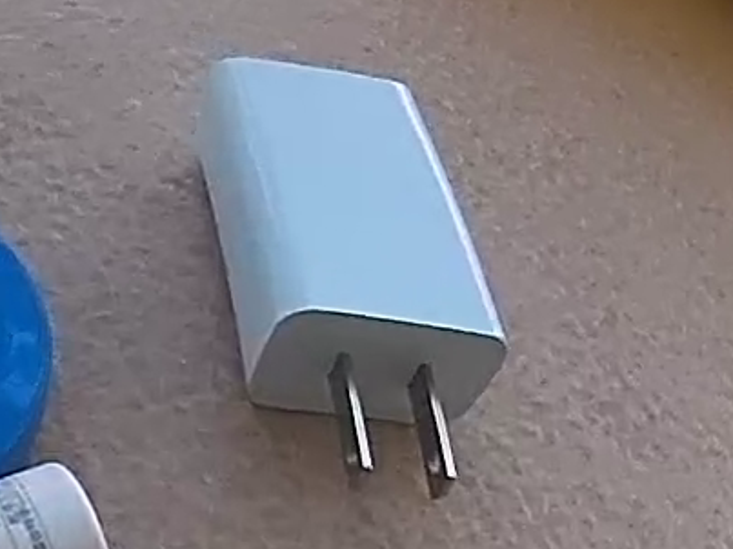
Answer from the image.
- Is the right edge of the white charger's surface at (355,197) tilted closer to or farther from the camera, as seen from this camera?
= farther
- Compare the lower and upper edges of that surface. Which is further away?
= the upper edge
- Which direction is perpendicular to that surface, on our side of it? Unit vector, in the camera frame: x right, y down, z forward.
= [0.36, -0.61, -0.71]
